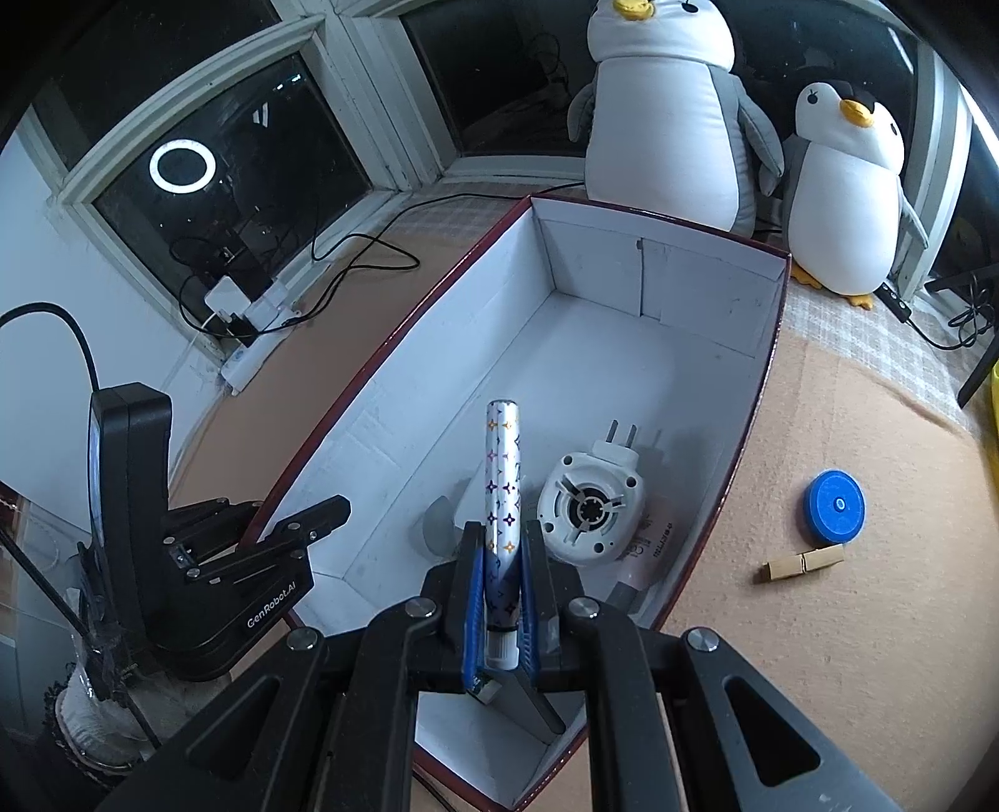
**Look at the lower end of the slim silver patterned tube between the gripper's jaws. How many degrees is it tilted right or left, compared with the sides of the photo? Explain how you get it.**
Ends: lower (504, 670); upper (500, 400)
Result: Right by 1 degree

